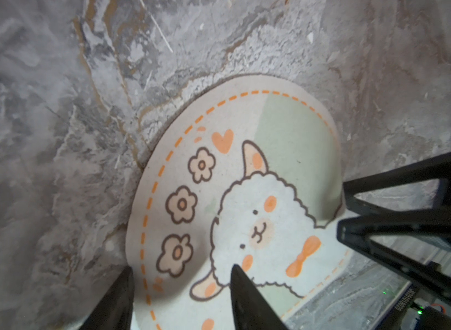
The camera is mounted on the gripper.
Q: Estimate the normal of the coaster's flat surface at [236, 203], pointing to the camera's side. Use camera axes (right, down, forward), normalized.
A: [0.58, 0.14, -0.80]
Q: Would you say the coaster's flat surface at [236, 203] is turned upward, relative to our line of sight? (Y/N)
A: N
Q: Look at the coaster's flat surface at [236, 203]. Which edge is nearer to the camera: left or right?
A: left
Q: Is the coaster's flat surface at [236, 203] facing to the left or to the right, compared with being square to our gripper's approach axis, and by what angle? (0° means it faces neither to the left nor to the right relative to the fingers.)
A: right by 24°
